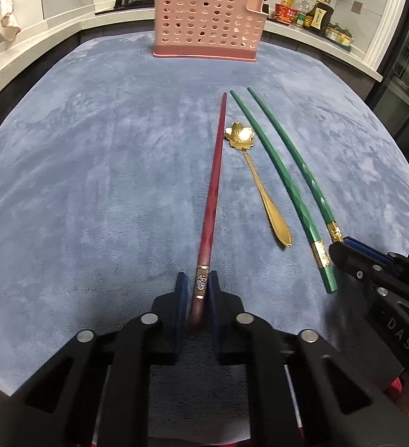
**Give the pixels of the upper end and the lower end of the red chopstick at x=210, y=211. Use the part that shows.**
x=225, y=92 and x=193, y=329

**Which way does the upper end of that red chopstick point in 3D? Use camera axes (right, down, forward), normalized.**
x=0.13, y=-0.89, z=0.44

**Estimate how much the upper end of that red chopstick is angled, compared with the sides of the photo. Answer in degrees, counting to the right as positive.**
8

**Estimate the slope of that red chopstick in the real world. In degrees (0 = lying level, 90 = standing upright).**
0°

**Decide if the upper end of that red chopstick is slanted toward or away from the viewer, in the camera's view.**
away from the viewer

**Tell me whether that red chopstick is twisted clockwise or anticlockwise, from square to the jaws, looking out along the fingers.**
clockwise

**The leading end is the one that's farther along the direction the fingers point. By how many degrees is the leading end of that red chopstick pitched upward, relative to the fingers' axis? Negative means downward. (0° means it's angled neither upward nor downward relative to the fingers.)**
49

